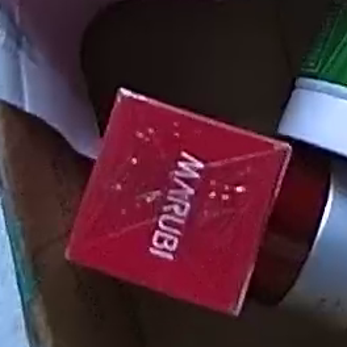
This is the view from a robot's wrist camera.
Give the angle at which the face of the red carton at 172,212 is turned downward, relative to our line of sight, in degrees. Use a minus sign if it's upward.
6
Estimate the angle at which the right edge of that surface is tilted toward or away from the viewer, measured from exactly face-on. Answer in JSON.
{"direction": "none", "degrees": 0}
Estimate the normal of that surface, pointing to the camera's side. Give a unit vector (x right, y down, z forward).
x=0.01, y=0.05, z=-1.00
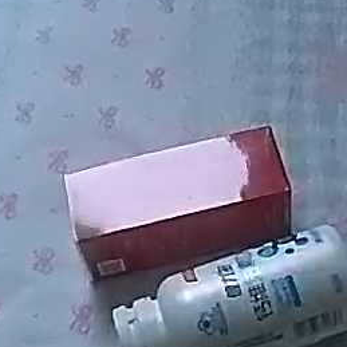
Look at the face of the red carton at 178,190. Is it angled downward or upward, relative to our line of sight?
up
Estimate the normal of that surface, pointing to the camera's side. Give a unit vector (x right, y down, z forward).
x=-0.10, y=-0.54, z=-0.83
